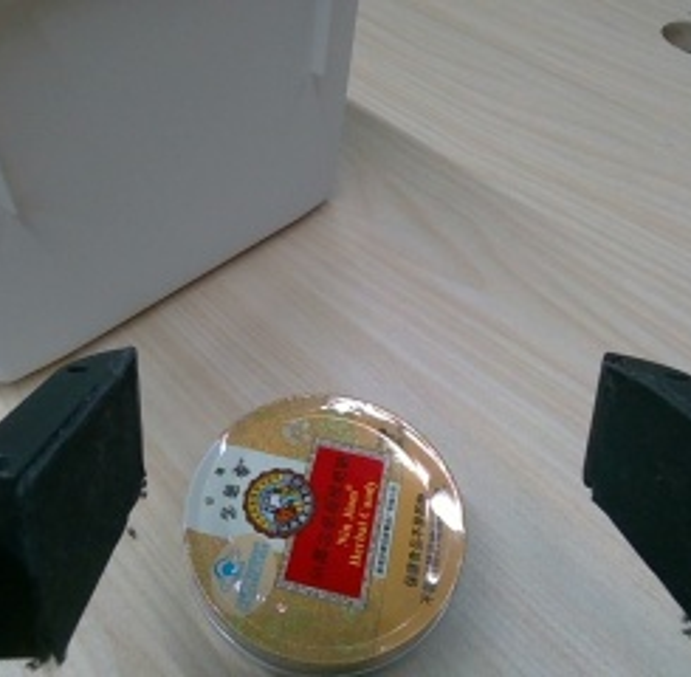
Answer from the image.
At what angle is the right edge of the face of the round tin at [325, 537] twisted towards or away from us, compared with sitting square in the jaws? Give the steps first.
Normal (right, down, forward): (0.09, -0.62, -0.78)
Line between the fingertips: (1.00, 0.01, 0.07)
Result: 1° away from us
